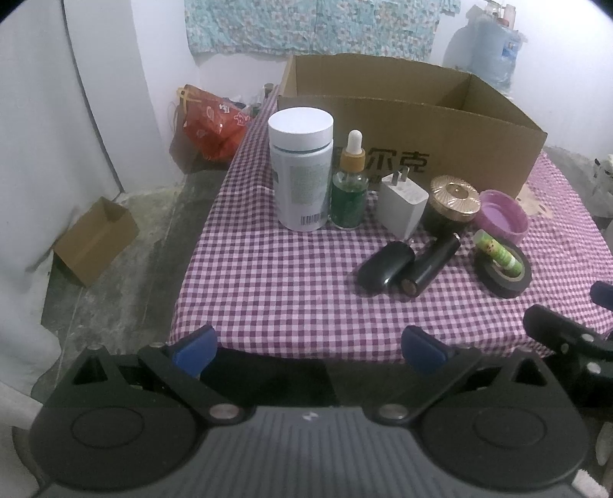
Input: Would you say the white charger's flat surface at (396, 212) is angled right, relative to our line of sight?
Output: no
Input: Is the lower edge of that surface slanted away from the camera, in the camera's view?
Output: yes
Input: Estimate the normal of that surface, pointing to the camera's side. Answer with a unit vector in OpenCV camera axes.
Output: (-0.80, 0.46, -0.39)
